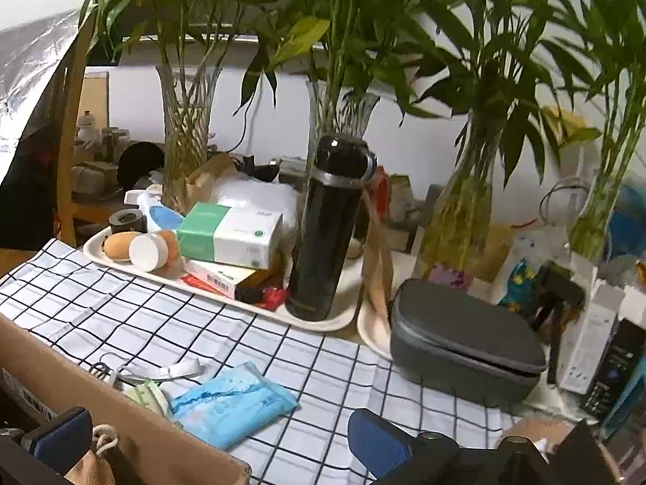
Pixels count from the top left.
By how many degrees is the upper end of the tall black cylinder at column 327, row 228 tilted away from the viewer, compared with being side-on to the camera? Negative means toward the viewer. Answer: -25
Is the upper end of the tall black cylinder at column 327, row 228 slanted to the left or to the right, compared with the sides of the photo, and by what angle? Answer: 13° to the right
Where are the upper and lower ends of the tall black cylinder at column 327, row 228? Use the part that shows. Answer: column 347, row 136 and column 304, row 319
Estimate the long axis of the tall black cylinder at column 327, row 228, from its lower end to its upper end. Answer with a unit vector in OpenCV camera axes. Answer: (0.22, -0.88, -0.43)
